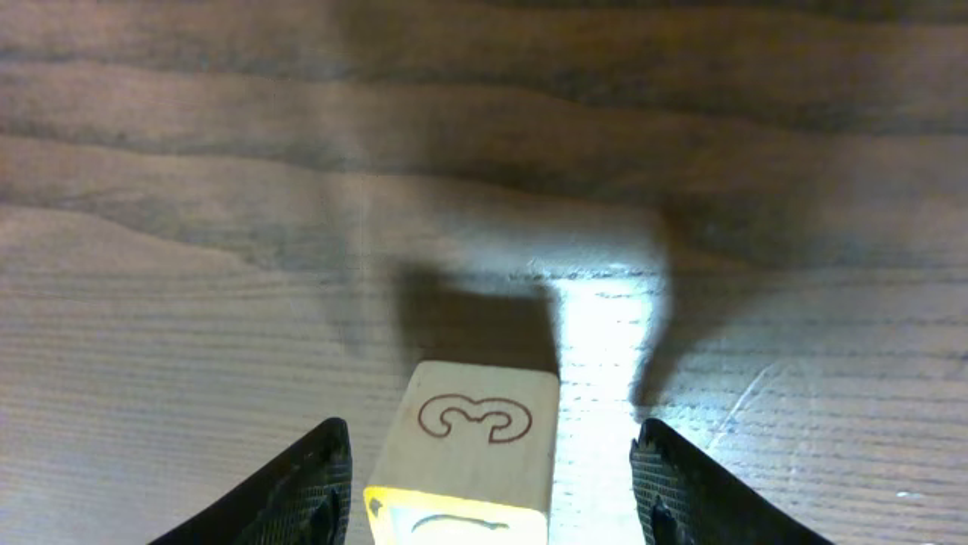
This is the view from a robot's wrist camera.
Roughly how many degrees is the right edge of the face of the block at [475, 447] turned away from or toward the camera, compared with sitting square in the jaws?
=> 4 degrees toward
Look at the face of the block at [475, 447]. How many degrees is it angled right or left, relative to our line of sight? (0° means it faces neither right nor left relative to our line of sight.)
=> 6 degrees left
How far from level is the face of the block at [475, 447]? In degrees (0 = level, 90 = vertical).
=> 85 degrees
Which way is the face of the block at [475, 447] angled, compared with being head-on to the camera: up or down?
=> Up
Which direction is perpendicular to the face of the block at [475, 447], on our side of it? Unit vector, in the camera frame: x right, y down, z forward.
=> x=-0.07, y=-0.81, z=-0.59
